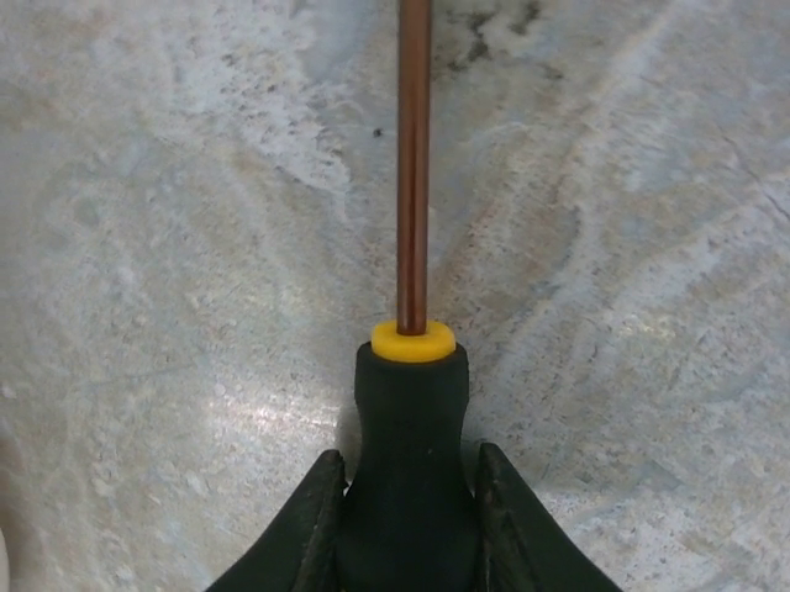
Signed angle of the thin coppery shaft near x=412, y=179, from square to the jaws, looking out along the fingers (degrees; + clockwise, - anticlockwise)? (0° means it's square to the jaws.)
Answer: 1
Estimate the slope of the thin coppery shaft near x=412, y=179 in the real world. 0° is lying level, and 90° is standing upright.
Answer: 3°
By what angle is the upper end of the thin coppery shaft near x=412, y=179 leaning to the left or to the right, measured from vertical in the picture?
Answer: 1° right
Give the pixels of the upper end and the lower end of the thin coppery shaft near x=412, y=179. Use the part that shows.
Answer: x=415, y=0 and x=409, y=334
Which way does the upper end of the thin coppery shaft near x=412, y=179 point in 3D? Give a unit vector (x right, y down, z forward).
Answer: [0.01, -0.97, -0.24]
